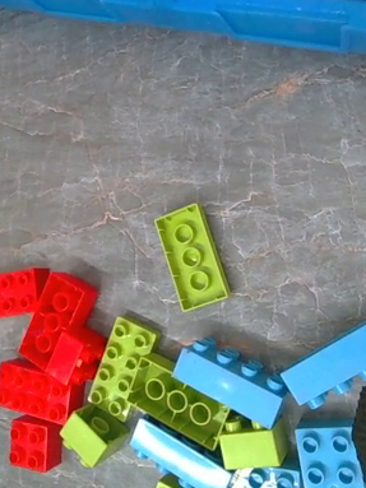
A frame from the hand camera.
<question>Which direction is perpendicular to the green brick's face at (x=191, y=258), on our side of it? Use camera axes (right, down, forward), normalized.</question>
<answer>x=-0.30, y=-0.04, z=-0.95</answer>
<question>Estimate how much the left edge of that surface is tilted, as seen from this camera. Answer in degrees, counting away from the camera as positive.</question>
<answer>17</answer>
